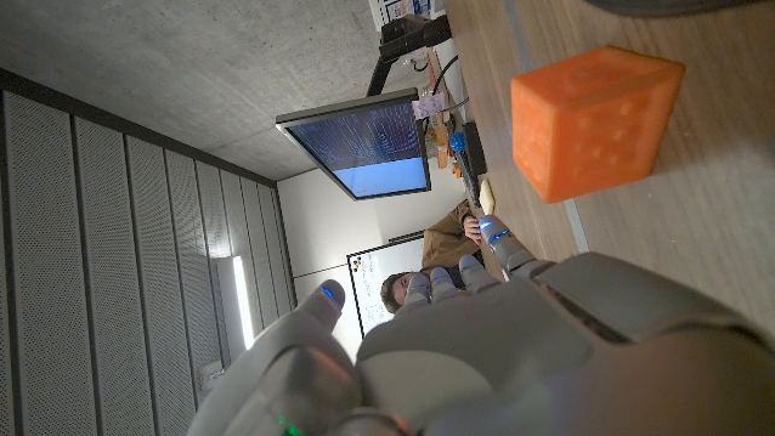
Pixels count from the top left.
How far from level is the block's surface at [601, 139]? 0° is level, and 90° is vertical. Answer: 89 degrees
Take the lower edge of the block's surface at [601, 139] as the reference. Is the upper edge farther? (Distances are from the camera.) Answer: No
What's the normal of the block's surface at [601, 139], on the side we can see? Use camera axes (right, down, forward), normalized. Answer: [0.01, 0.56, -0.83]
